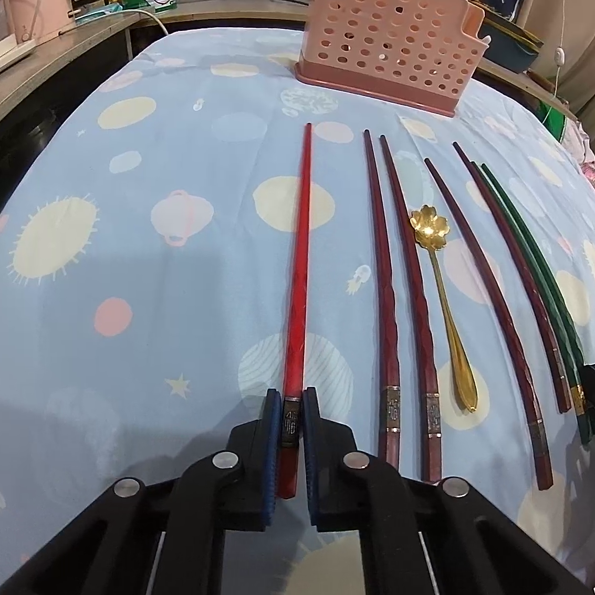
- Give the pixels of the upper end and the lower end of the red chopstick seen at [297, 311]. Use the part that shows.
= [308, 123] and [285, 498]
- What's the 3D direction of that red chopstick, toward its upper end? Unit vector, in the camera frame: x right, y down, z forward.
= [0.05, -0.86, 0.51]
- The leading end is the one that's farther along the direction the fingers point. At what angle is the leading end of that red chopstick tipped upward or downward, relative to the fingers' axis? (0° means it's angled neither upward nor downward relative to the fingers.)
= Upward by 47°
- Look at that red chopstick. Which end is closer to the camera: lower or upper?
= The lower end
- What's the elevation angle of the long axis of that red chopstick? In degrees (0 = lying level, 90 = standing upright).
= 1°
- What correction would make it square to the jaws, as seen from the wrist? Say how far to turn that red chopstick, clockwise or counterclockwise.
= Turn it counterclockwise by 5°
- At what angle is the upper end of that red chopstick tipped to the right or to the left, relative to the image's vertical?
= To the right by 3°
